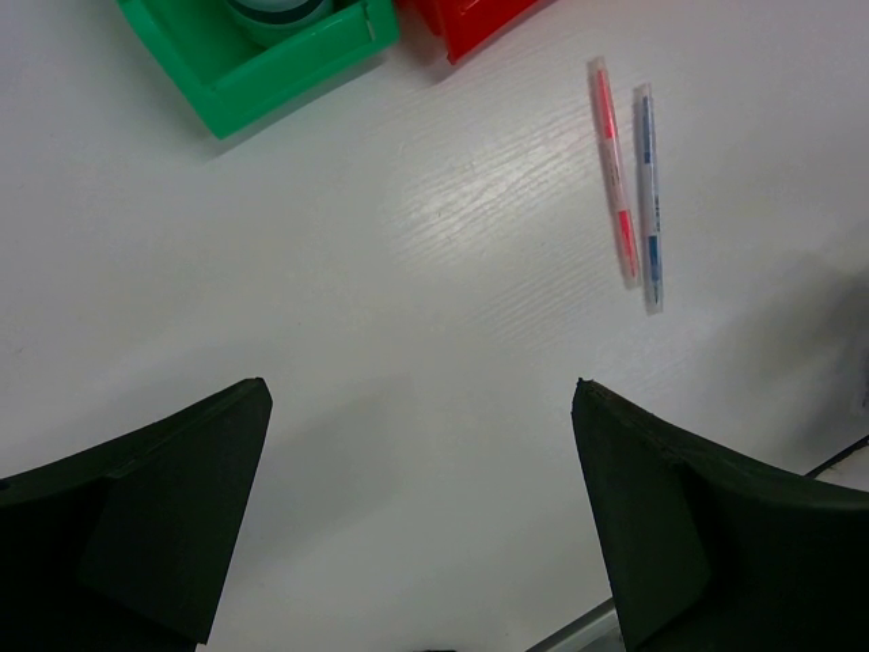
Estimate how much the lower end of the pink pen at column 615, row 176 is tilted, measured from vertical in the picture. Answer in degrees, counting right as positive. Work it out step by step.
Ends: lower column 633, row 285; upper column 595, row 58
Result: 10
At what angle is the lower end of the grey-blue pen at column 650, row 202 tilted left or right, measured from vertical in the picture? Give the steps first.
Ends: lower column 653, row 312; upper column 646, row 84
Result: Right by 2 deg
